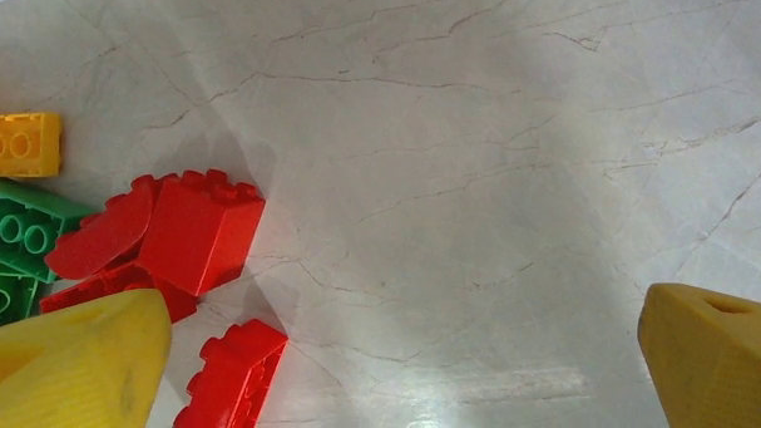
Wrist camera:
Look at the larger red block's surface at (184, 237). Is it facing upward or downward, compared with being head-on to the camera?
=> Down.
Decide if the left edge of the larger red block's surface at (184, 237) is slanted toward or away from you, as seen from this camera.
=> Away.
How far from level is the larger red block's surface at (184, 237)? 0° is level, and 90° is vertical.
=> 1°.
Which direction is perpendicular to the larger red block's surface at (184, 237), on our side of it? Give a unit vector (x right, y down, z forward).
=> x=-0.26, y=0.11, z=-0.96
